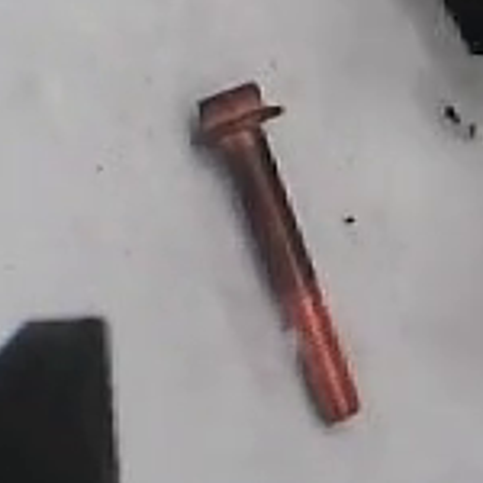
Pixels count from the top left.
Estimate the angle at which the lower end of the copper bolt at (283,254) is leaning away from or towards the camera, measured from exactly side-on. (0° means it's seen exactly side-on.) 0°
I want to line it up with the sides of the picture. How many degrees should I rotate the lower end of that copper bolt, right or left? turn it 20° left
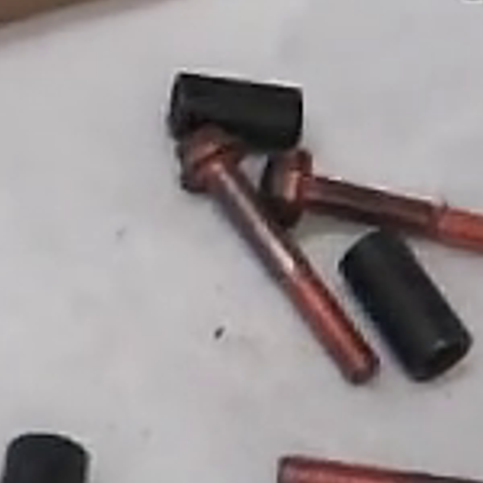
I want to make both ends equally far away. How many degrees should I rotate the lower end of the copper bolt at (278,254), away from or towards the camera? turn it 21° away from the camera
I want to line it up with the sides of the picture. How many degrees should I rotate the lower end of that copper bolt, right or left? turn it 37° left
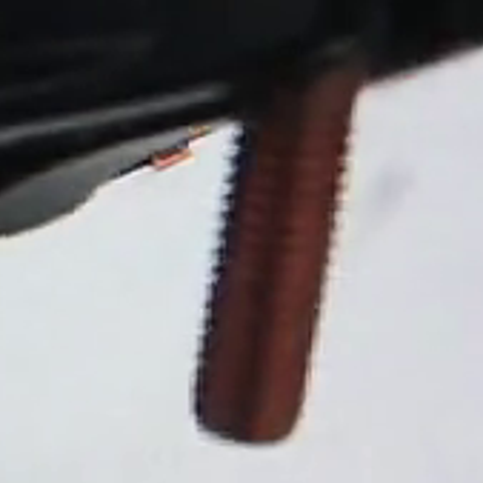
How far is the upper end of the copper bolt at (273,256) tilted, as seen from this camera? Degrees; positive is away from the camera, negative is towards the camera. -6
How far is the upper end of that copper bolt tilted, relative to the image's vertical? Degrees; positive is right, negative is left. 8
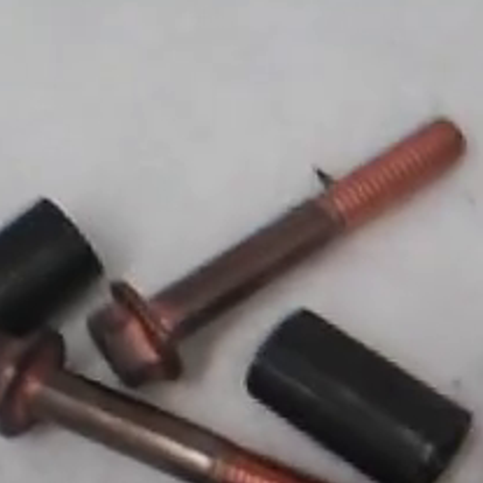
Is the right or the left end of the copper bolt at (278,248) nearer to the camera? left
